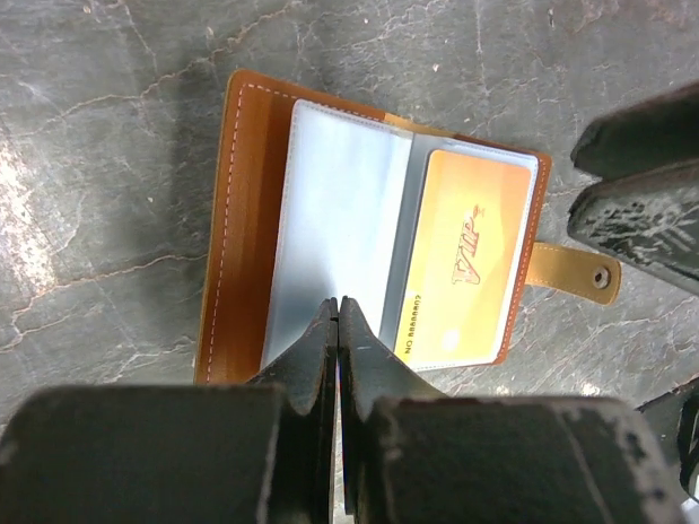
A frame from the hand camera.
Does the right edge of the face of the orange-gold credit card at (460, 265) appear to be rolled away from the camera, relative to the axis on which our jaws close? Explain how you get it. Normal (right, down, forward): x=0.47, y=0.25, z=-0.85
Line between the fingertips: x=1.00, y=0.00, z=0.01
Result: Yes
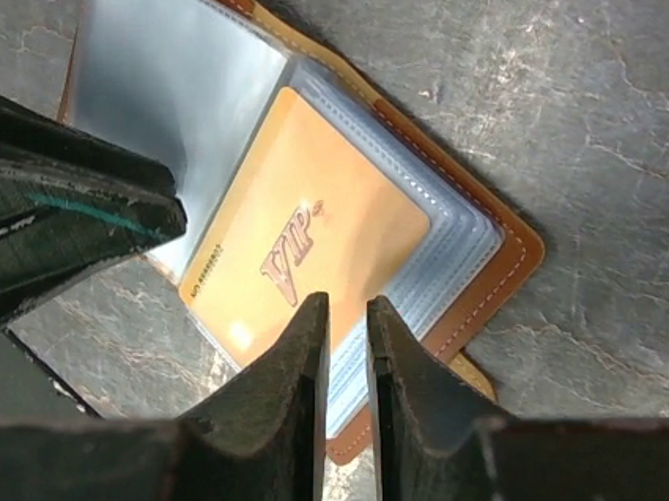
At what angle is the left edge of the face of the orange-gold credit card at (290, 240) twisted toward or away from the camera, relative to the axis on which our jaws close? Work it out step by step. Normal (right, down, forward): x=-0.60, y=0.23, z=-0.76
Line between the fingertips: x=1.00, y=-0.01, z=-0.02
Result: Away from the camera by 36 degrees
